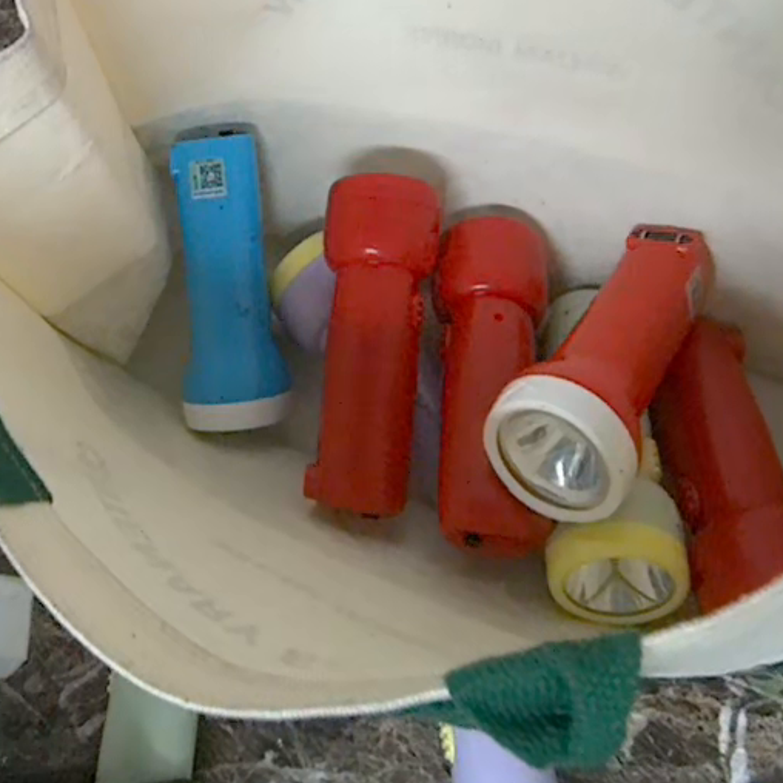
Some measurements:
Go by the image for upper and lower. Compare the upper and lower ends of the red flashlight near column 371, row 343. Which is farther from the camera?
upper
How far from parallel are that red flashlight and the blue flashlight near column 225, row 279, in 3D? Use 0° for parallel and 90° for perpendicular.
17 degrees
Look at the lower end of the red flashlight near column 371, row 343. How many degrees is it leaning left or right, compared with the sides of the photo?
left by 4 degrees
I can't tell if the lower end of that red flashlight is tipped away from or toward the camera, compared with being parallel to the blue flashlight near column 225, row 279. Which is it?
toward
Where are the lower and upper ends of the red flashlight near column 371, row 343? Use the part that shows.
column 360, row 516 and column 382, row 173
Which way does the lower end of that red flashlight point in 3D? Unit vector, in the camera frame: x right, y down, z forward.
x=-0.07, y=0.99, z=-0.11
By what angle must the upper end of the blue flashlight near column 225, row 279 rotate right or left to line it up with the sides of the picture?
turn it right by 7 degrees
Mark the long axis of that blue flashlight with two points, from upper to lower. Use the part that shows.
column 208, row 128 and column 243, row 430
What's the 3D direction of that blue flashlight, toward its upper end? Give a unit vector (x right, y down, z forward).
x=-0.12, y=-0.99, z=-0.12
